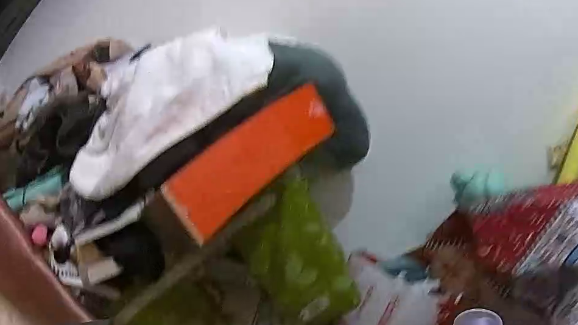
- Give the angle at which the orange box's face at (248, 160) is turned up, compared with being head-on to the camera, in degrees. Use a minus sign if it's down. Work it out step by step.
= Normal (right, down, forward): x=0.56, y=-0.17, z=-0.81
Result: 12
